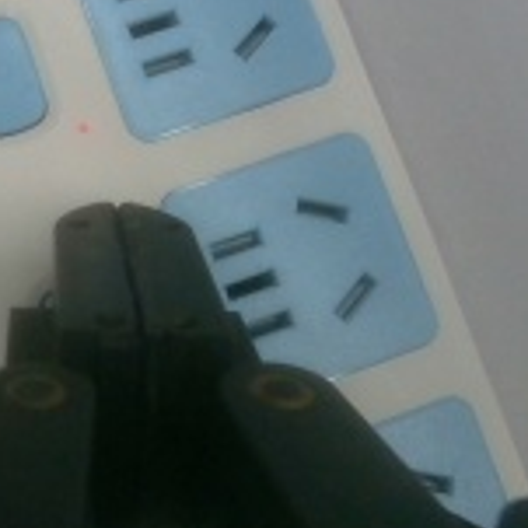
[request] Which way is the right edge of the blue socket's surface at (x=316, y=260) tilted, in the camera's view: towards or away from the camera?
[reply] away from the camera
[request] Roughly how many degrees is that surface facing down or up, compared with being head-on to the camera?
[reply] up by 4 degrees
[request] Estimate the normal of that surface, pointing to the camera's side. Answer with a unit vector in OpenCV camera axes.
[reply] x=0.32, y=-0.06, z=-0.95
